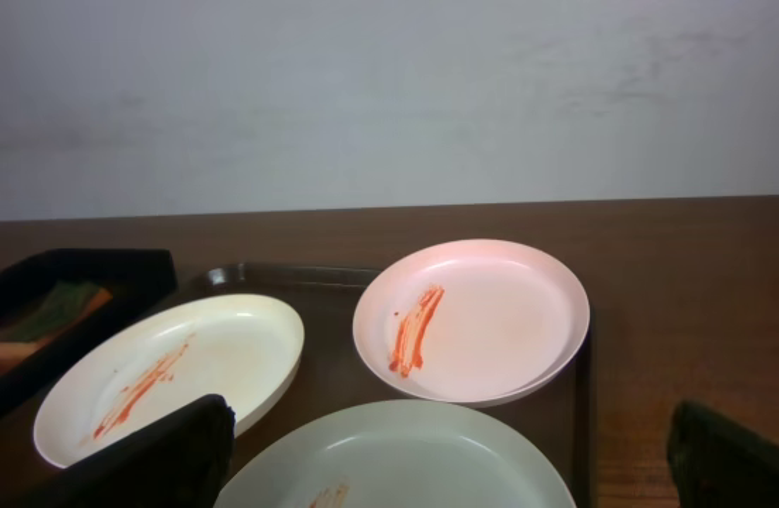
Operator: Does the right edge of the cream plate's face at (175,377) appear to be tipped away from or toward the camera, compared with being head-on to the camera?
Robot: Toward.
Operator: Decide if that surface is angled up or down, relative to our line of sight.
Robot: Up.
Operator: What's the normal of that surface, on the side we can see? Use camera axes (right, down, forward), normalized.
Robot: x=-0.15, y=-0.86, z=-0.48
